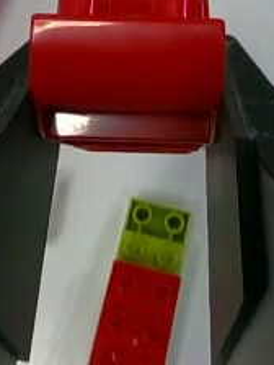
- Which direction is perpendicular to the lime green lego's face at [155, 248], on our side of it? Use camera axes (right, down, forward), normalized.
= x=0.01, y=-0.37, z=-0.93
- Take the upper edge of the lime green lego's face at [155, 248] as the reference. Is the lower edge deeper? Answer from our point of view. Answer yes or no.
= No
